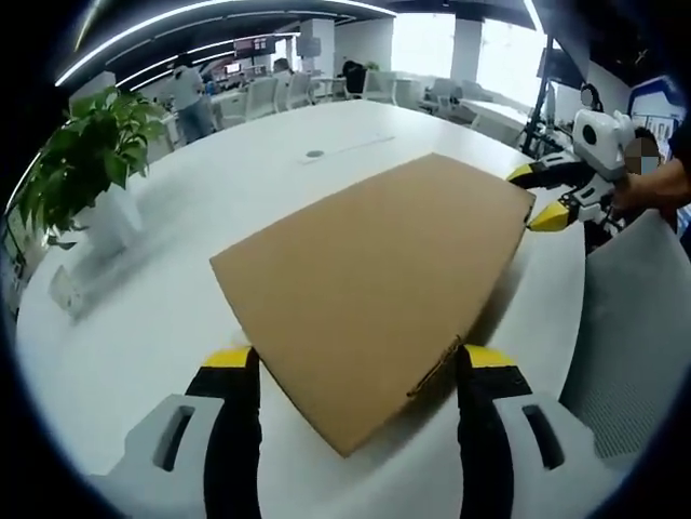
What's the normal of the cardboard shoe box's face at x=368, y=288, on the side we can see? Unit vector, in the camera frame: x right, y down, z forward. (-0.04, -0.68, -0.74)
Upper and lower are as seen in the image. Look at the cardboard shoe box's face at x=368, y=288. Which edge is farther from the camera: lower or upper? The upper edge.
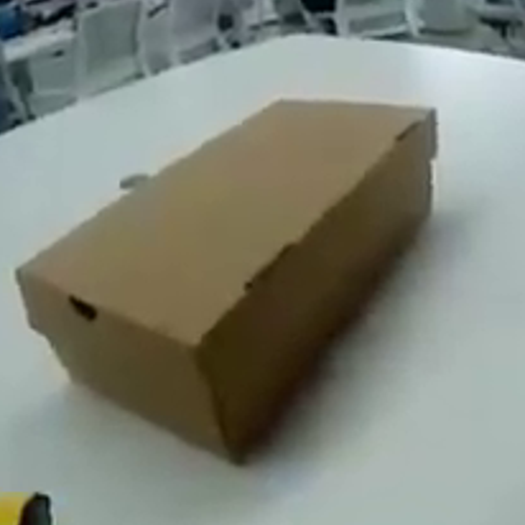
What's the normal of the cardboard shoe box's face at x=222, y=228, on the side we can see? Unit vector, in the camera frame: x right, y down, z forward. (-0.18, -0.82, -0.54)
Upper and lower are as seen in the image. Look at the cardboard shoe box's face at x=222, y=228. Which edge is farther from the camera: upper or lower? The upper edge.
